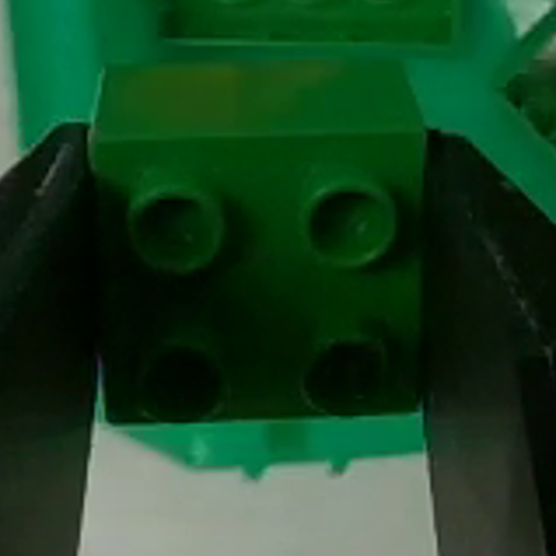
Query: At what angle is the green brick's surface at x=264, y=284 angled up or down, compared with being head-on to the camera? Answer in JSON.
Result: {"direction": "down", "degrees": 26}
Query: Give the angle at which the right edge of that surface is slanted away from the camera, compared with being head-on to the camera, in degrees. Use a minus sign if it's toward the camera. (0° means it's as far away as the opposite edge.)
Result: 1
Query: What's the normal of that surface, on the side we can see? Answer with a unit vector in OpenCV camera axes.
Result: (0.03, 0.43, -0.90)
